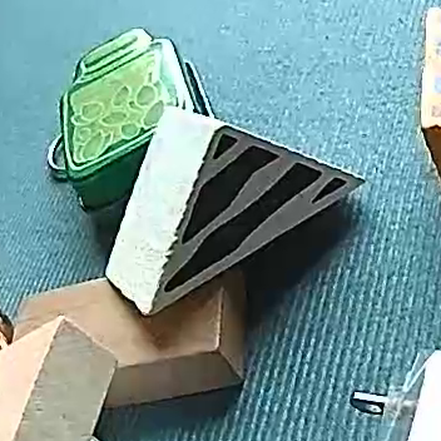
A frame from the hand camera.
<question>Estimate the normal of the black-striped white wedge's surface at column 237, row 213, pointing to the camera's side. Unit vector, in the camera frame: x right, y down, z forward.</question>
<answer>x=0.43, y=0.26, z=-0.86</answer>
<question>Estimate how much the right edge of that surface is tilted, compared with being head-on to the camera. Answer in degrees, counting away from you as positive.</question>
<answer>28</answer>
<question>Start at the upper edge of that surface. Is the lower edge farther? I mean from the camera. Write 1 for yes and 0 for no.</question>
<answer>1</answer>
